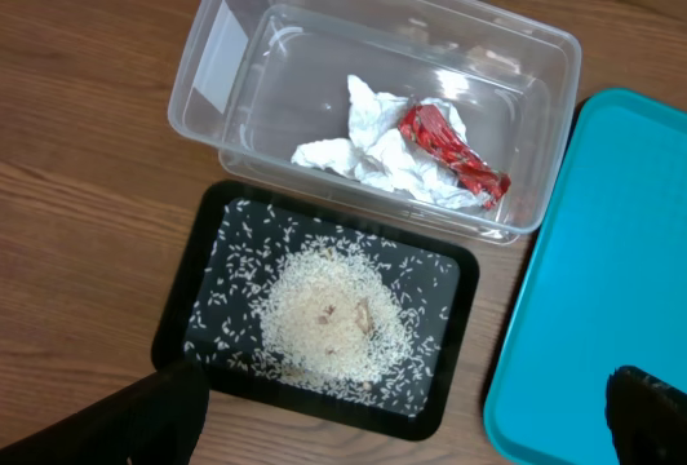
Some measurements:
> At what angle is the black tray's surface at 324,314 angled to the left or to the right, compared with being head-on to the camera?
Left by 6 deg.
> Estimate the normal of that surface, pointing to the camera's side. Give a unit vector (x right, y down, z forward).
x=-0.06, y=-0.10, z=-0.99
